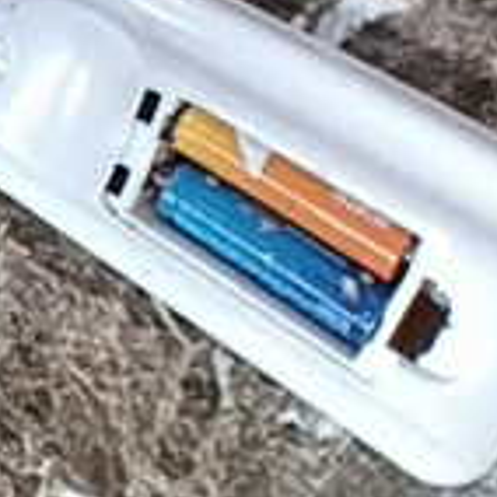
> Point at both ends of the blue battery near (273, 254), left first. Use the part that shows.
(166, 186) and (381, 323)
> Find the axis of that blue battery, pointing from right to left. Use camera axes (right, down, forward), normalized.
[-0.81, -0.51, 0.28]
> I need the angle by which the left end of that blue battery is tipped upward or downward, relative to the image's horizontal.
upward by 32 deg
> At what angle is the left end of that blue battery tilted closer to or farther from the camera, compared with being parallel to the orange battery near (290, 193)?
farther from the camera by 2 deg
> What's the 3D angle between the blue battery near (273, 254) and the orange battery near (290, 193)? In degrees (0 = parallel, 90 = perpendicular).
2 deg
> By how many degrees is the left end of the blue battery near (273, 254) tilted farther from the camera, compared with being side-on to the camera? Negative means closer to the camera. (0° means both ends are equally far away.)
16
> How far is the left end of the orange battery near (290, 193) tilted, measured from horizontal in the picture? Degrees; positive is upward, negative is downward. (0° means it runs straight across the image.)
31
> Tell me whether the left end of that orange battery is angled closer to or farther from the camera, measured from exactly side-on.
farther from the camera
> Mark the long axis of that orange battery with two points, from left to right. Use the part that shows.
(175, 124) and (405, 262)
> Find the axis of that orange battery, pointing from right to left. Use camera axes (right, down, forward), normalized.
[-0.82, -0.52, 0.24]
